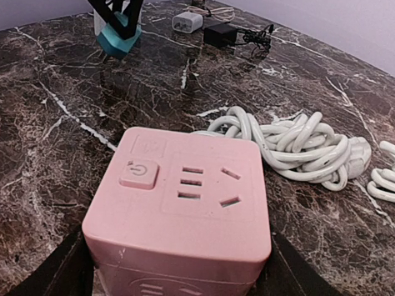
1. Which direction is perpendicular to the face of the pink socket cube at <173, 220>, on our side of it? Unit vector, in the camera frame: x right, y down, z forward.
x=0.10, y=-0.75, z=-0.65
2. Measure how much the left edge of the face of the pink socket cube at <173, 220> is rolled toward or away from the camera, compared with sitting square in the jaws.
4° toward the camera.
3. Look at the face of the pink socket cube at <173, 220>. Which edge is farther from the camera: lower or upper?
The upper edge.
